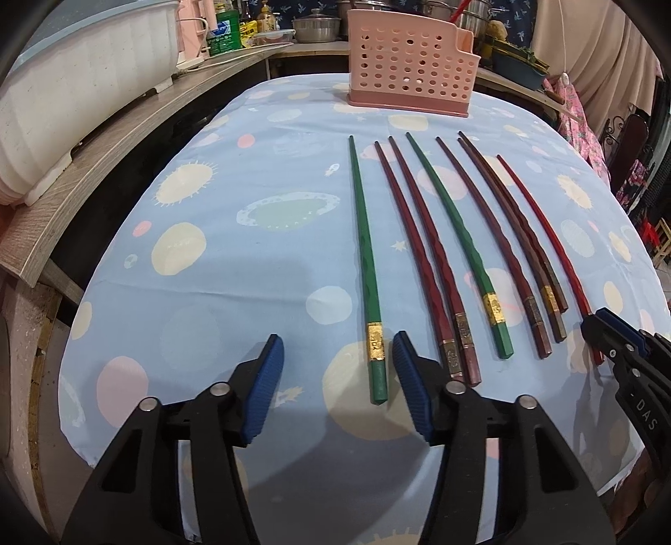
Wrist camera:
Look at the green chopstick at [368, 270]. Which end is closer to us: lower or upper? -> lower
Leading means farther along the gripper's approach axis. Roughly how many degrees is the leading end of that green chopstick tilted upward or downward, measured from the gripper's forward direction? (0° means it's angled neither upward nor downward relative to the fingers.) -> 40 degrees up
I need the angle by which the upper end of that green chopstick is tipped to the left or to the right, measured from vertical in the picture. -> 6 degrees left
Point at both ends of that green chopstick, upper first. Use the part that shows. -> [350, 136] and [379, 404]
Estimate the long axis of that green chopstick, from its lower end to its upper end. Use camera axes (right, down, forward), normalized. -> x=-0.02, y=-0.83, z=0.56
